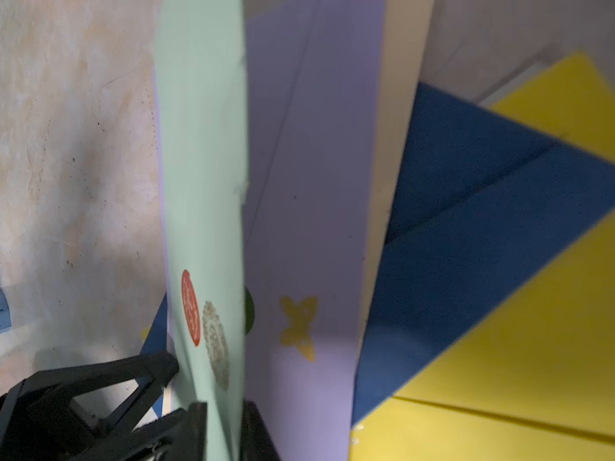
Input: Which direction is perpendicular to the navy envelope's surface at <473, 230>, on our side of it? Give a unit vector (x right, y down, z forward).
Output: x=-0.41, y=0.07, z=-0.91
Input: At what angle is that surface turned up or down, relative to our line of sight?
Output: 4° down
